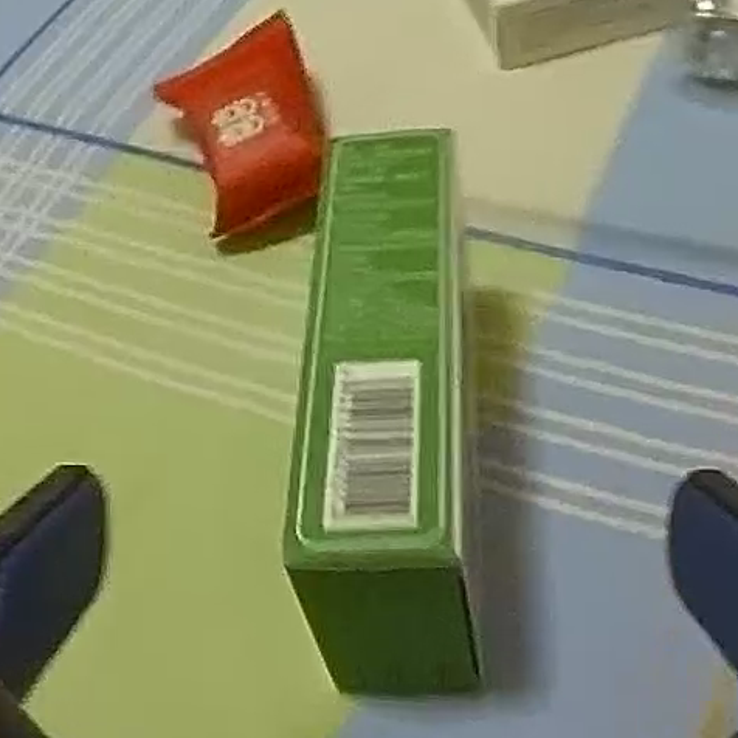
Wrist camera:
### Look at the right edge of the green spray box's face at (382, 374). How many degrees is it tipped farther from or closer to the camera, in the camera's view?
closer to the camera by 6 degrees

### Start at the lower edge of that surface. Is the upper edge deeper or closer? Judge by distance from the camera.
deeper

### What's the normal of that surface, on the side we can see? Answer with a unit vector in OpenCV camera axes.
x=-0.09, y=-0.62, z=-0.78

